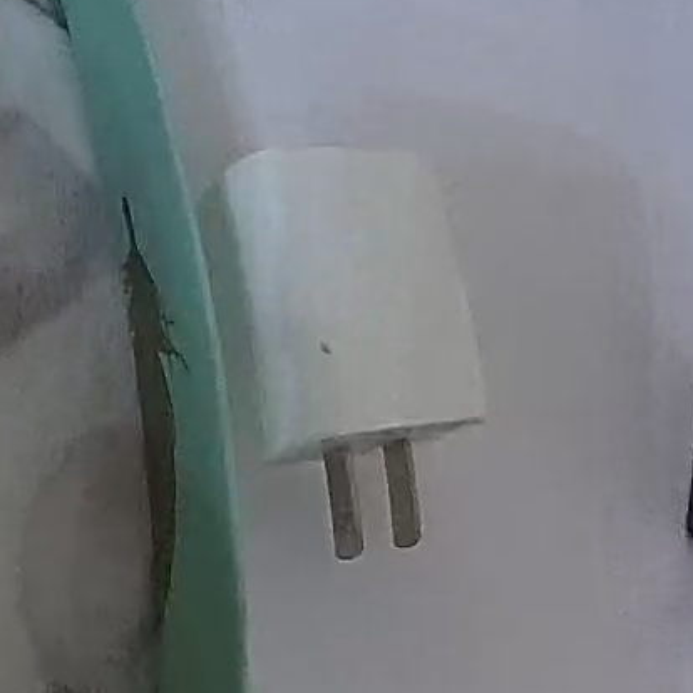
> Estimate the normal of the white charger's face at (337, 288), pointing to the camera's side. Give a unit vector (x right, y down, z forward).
x=0.55, y=-0.27, z=-0.79
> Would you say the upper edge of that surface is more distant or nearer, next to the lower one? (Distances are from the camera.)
more distant
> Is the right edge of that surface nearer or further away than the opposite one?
further away
